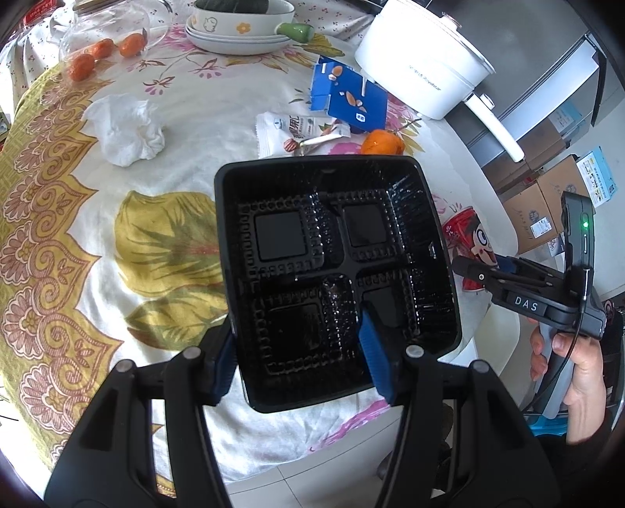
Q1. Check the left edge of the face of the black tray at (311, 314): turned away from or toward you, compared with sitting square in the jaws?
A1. Toward me

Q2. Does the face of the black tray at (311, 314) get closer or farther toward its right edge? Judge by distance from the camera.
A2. Farther

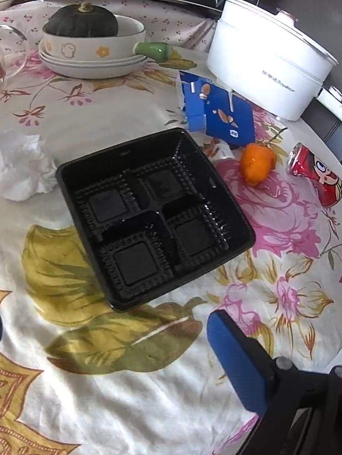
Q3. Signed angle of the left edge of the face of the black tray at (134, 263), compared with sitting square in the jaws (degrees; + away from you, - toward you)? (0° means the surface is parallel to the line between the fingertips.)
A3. 3

